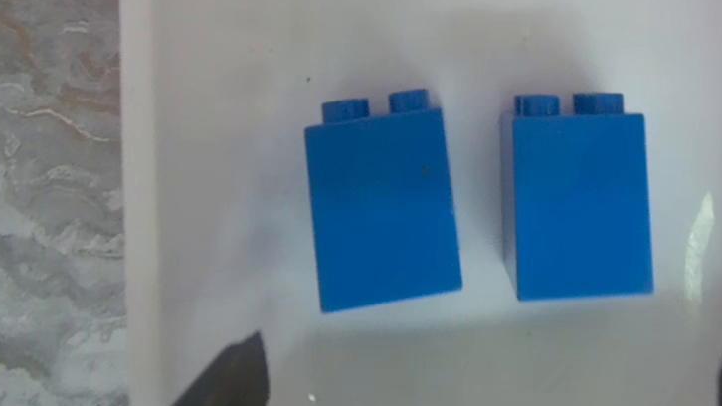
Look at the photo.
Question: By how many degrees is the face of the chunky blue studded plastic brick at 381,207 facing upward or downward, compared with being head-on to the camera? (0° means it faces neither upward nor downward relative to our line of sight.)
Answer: down by 8 degrees

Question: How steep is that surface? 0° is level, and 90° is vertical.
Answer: 1 degree

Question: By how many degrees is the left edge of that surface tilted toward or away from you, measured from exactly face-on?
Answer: away by 6 degrees

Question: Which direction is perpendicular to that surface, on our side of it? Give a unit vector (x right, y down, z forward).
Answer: (-0.12, 0.14, -0.98)

